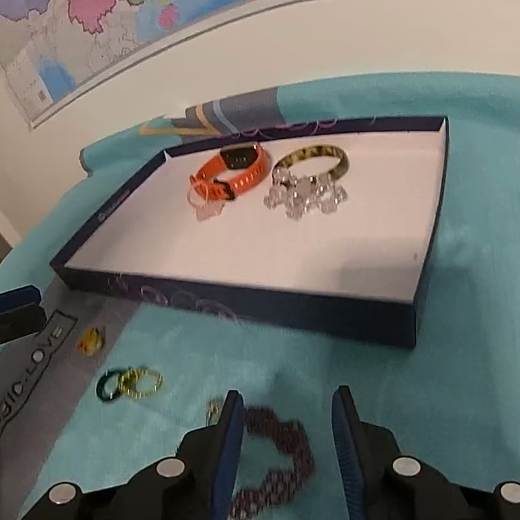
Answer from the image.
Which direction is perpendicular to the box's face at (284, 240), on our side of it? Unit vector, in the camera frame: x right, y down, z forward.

x=-0.35, y=-0.69, z=-0.63

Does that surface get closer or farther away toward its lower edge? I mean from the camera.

Closer

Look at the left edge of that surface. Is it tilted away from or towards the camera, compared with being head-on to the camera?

Away from the camera

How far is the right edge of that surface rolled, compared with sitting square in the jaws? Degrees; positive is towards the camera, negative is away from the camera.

18

